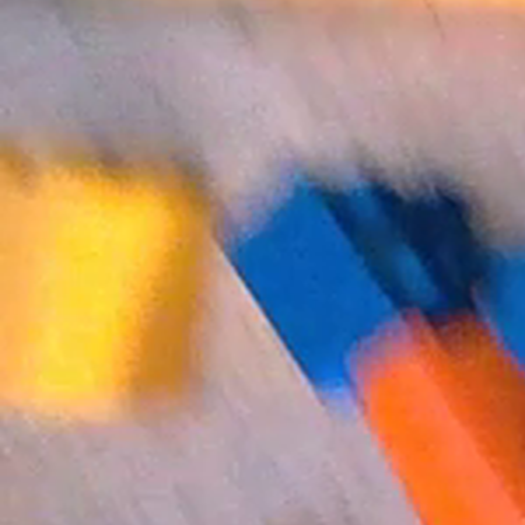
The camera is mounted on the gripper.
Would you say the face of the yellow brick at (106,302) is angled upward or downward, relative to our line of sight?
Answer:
down
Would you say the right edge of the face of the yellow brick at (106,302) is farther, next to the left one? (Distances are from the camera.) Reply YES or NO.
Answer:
YES
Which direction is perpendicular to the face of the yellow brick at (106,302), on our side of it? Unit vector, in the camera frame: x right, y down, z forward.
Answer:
x=0.68, y=0.15, z=-0.72
